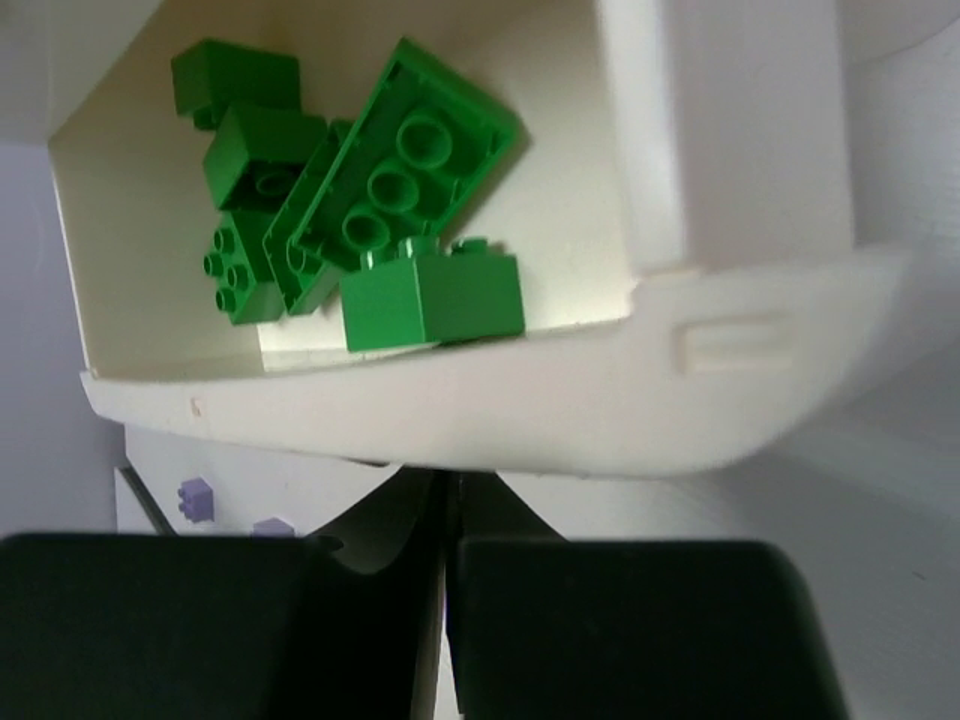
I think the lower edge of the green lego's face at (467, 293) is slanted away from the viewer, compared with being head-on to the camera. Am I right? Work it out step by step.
Normal (right, down, forward): x=0.60, y=-0.16, z=-0.78
Result: Nope
